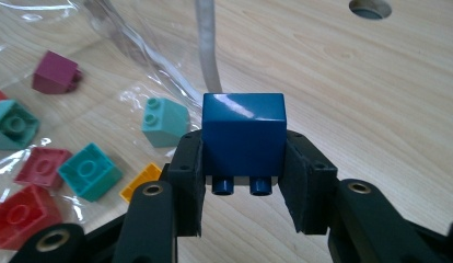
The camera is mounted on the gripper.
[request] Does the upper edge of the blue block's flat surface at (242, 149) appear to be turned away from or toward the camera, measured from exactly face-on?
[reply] Toward.
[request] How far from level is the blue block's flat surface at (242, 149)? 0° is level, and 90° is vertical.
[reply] 45 deg.
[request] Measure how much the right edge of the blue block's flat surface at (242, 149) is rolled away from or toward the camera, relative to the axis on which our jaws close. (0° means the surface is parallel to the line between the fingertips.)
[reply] 3 deg toward.
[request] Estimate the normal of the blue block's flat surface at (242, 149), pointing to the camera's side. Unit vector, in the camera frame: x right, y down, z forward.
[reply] [-0.02, 0.24, -0.97]
